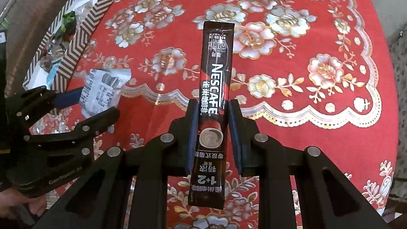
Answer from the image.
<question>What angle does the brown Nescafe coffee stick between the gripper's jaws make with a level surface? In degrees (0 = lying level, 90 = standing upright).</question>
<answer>7°</answer>
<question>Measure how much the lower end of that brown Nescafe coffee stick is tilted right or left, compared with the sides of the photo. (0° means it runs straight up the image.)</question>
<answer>Left by 3°</answer>
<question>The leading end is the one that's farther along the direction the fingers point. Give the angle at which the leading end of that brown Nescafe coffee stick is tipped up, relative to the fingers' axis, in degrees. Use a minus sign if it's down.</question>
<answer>54</answer>
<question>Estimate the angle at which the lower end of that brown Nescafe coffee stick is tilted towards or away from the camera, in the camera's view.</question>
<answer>Towards the camera by 5°</answer>
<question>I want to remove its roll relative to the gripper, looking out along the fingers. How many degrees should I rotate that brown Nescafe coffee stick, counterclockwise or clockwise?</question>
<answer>Turn it counterclockwise by 4°</answer>
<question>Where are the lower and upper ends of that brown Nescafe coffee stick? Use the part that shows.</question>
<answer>(207, 208) and (217, 21)</answer>
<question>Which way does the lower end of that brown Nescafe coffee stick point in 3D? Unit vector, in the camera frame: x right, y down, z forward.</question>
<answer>[-0.07, 1.00, -0.07]</answer>
